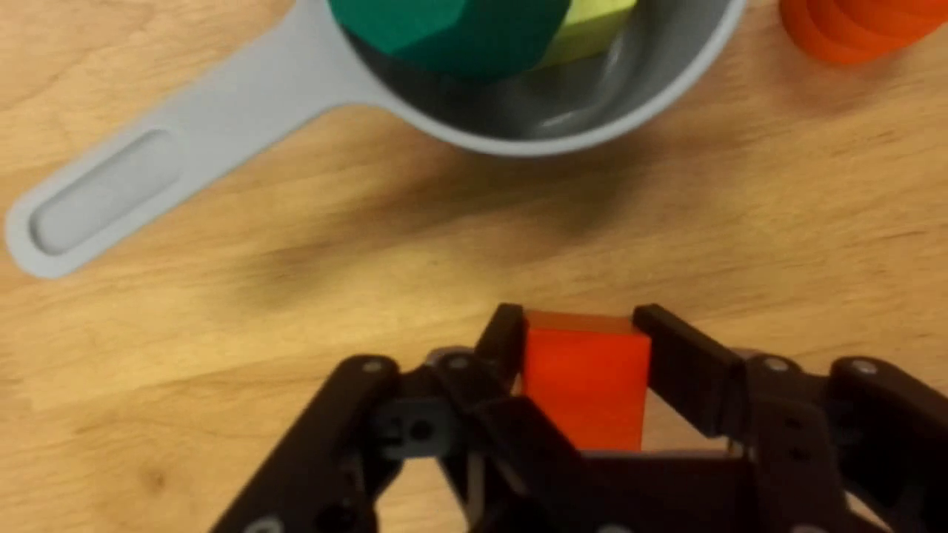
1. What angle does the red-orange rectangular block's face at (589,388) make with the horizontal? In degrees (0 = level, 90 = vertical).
3°
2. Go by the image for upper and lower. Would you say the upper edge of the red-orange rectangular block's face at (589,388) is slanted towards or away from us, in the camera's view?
towards us
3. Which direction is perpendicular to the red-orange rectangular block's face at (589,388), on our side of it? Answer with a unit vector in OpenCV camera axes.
x=0.00, y=0.08, z=-1.00
